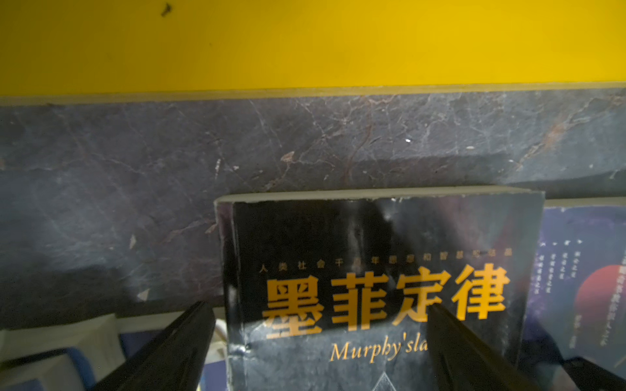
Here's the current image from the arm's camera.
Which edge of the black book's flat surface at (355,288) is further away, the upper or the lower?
The lower edge.
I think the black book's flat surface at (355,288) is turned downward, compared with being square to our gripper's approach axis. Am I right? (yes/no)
No.
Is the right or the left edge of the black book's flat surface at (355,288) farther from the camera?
The right edge.
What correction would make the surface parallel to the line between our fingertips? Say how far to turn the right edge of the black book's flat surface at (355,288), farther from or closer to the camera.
Turn it closer to the camera by 7 degrees.
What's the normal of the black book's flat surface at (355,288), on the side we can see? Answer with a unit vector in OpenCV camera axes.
[0.12, 0.19, -0.98]
